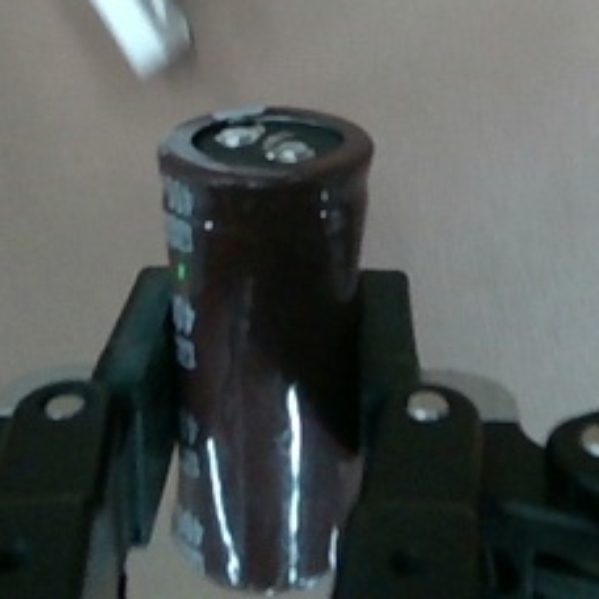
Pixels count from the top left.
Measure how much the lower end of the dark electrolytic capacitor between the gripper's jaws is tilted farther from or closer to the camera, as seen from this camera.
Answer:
Farther by 29°
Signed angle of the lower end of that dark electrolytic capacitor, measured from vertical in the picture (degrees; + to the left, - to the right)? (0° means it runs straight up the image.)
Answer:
-1
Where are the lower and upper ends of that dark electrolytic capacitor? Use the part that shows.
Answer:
x=270, y=589 and x=260, y=108
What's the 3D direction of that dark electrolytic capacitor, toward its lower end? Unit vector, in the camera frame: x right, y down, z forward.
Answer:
[0.02, 0.90, 0.44]
